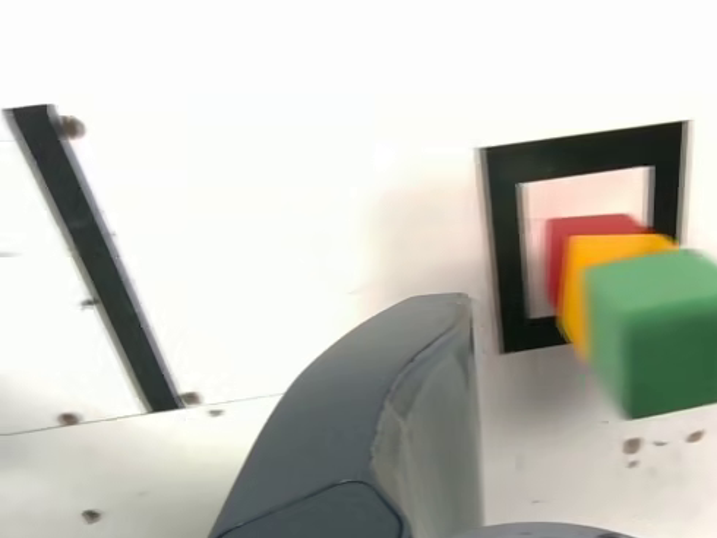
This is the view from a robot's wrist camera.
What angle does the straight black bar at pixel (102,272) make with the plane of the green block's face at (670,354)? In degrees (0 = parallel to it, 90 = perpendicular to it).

1°.

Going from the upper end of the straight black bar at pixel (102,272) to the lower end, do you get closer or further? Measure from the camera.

Further.

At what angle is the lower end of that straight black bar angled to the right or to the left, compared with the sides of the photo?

To the right by 24°.

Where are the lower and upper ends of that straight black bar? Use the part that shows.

(166,412) and (27,106)

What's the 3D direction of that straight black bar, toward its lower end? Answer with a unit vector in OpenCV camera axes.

x=0.20, y=0.93, z=0.32

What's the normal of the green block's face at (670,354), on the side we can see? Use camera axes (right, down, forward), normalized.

x=-0.04, y=0.35, z=-0.94

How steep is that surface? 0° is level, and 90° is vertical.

1°.

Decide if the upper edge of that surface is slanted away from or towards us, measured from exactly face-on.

Towards us.

